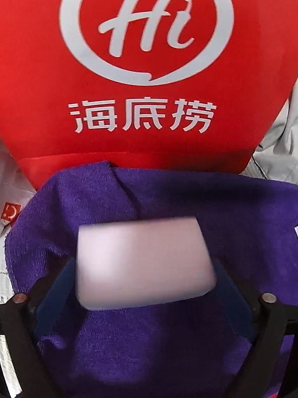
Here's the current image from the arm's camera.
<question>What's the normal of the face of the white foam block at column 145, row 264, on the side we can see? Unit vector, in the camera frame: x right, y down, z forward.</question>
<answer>x=0.12, y=-0.54, z=-0.83</answer>
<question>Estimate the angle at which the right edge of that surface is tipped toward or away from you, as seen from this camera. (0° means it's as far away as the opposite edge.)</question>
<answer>6 degrees away</answer>
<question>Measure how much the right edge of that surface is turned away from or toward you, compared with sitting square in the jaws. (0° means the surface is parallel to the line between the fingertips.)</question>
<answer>5 degrees away</answer>
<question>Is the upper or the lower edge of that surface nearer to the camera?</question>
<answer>Lower</answer>
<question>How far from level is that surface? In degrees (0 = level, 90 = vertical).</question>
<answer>5 degrees</answer>
